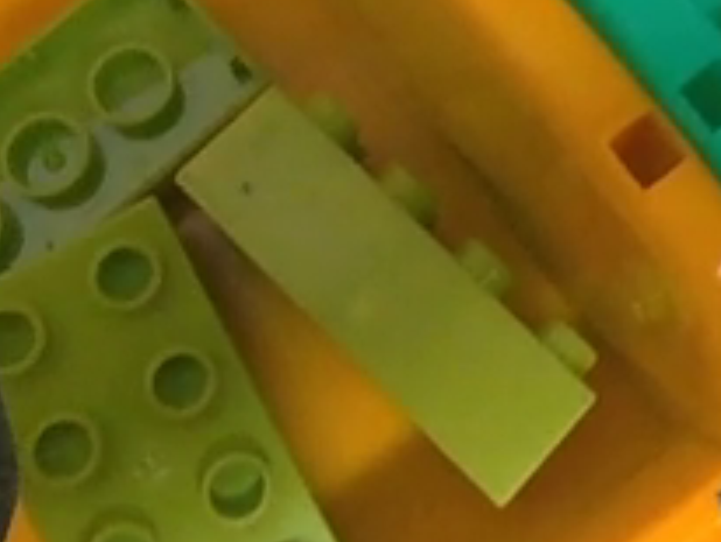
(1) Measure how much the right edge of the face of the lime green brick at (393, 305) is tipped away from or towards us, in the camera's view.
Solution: 4 degrees towards
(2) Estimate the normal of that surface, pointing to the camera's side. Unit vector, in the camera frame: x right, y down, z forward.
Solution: (-0.09, -0.12, -0.99)
